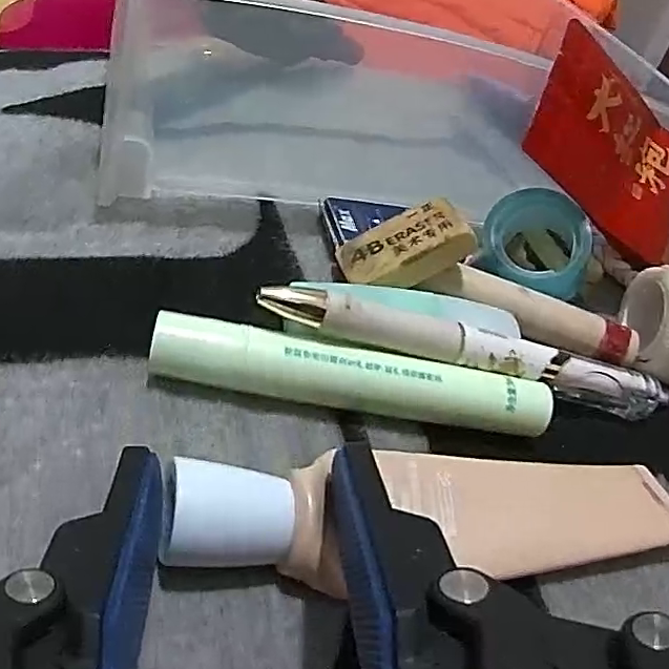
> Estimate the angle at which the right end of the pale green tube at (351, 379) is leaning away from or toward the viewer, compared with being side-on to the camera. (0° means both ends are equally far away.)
17 degrees away from the viewer
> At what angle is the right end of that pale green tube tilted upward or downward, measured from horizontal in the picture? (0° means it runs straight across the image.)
10 degrees downward
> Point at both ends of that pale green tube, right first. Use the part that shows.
(551, 411) and (151, 343)
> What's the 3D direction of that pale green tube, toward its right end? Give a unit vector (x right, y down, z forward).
x=0.96, y=0.18, z=0.22
